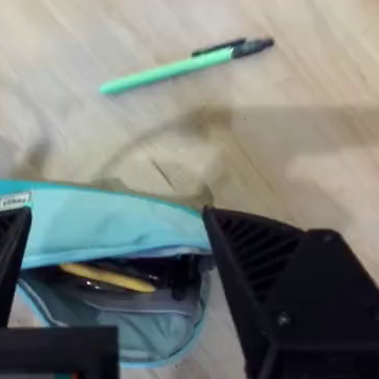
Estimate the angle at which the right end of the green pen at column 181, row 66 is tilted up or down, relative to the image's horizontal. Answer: 17° up
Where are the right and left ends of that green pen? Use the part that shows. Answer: column 272, row 38 and column 100, row 91
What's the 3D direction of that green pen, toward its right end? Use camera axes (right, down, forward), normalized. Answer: (0.97, -0.23, -0.04)
